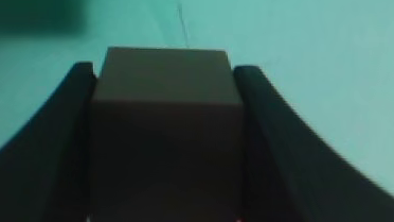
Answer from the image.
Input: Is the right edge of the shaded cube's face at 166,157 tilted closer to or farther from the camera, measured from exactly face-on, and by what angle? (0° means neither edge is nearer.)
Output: 1° farther from the camera
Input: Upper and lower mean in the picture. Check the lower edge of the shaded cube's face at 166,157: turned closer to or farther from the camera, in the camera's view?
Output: farther from the camera
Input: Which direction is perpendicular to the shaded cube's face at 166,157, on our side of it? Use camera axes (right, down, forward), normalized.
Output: [0.06, 0.42, -0.91]
